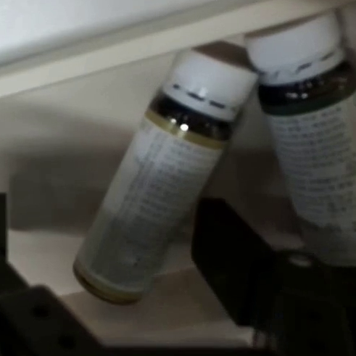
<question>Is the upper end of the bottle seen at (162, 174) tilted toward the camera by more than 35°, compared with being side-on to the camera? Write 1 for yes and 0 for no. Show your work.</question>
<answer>Ends: upper (230, 43); lower (99, 297)
Axis, lower to upper (right, down, forward): (0.44, -0.86, -0.25)
Result: 0</answer>
